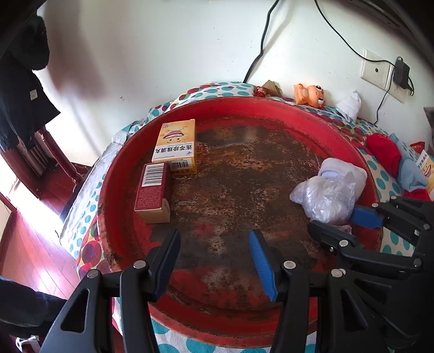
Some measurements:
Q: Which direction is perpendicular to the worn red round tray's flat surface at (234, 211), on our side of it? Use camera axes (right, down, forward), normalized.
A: (-0.05, -0.66, -0.75)
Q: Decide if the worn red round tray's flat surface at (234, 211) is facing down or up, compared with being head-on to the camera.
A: Up.
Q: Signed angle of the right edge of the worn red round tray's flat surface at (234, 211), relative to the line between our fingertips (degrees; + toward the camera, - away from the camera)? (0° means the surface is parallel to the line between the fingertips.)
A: 4
